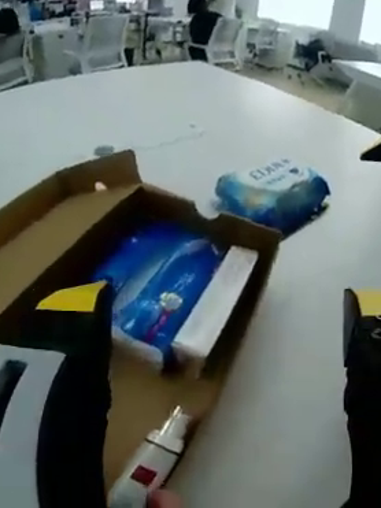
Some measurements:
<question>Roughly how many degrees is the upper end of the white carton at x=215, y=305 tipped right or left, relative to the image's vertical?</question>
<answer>right by 30 deg</answer>
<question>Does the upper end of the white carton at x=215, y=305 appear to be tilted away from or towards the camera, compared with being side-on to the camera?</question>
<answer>away from the camera</answer>
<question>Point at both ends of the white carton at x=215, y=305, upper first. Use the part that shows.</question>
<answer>x=246, y=246 and x=181, y=361</answer>
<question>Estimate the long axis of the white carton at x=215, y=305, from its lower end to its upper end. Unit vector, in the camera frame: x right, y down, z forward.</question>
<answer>[0.47, -0.65, 0.59]</answer>
